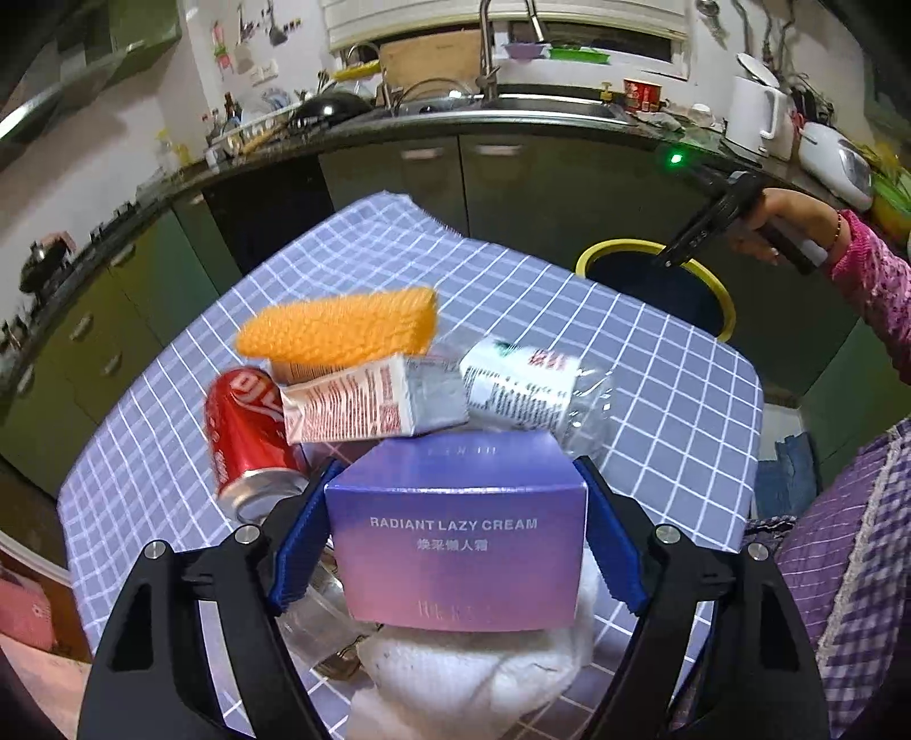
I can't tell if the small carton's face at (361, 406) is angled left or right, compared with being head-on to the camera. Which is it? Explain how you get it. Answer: Normal (right, down, forward): (-0.56, -0.12, -0.82)
Result: Left.
